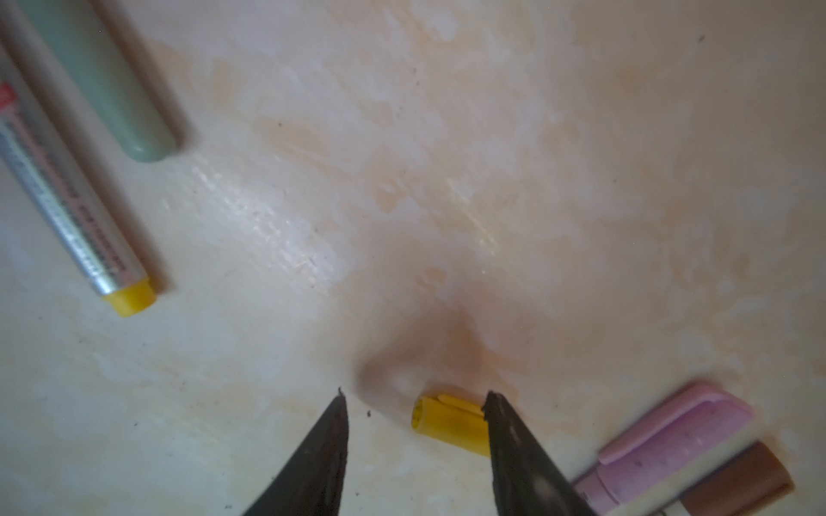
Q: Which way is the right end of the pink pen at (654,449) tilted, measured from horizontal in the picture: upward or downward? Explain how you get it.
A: Ends: right (732,392); left (583,501)
Result: upward
